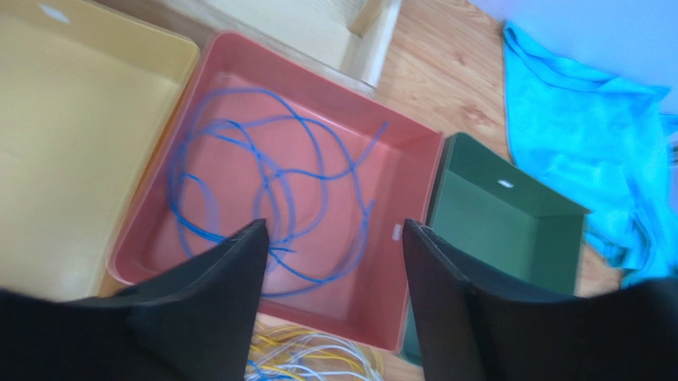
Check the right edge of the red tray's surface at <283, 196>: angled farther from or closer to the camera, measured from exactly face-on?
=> Farther
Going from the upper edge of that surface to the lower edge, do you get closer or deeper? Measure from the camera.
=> Closer
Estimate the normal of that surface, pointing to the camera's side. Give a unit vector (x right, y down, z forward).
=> (0.38, -0.16, -0.91)
